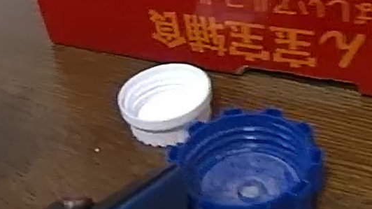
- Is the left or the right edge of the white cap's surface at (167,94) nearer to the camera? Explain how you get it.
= Normal (right, down, forward): x=-0.23, y=-0.72, z=-0.65
Result: right
